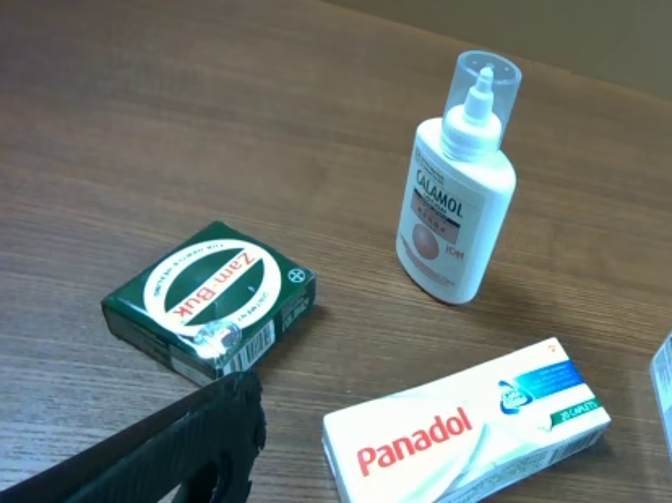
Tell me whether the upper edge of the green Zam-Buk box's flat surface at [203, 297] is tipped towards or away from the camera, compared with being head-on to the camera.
Away from the camera.
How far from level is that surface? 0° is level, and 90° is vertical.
4 deg.
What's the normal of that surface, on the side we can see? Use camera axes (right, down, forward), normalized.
x=0.03, y=-0.65, z=-0.76
